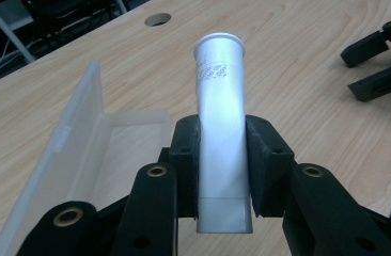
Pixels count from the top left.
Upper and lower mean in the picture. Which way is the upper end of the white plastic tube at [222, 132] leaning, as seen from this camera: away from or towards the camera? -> Away
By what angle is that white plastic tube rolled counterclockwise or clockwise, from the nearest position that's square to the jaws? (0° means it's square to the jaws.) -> 0 degrees
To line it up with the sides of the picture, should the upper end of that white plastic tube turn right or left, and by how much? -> Turn it right by 2 degrees
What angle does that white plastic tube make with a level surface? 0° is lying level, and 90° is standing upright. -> 22 degrees
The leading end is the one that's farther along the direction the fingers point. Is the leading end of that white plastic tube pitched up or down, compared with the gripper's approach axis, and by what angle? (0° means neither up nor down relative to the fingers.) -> Up by 55 degrees
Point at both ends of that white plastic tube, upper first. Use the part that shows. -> [219, 33] and [225, 233]
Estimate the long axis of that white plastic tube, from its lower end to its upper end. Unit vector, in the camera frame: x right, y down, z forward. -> x=0.01, y=-0.95, z=0.30
